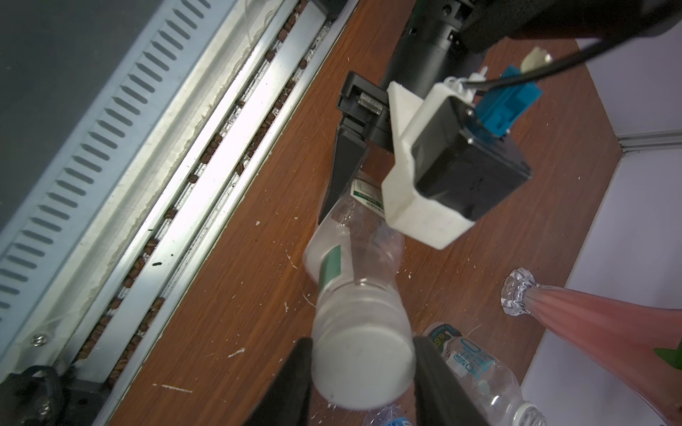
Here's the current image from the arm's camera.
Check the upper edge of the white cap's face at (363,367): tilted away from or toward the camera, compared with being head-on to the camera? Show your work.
Normal (right, down, forward): x=-0.01, y=0.16, z=-0.99
Result: Toward the camera

